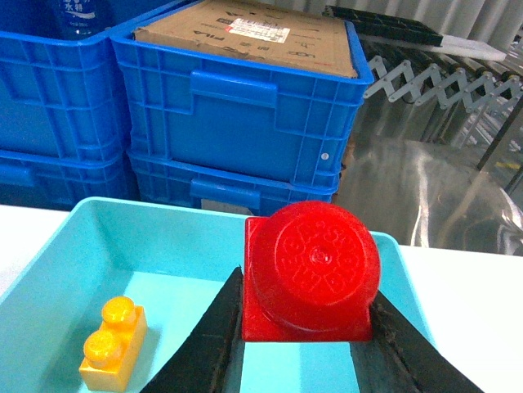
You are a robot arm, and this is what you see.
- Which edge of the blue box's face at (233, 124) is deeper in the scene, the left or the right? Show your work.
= Normal (right, down, forward): x=-0.14, y=0.61, z=-0.78
Result: left
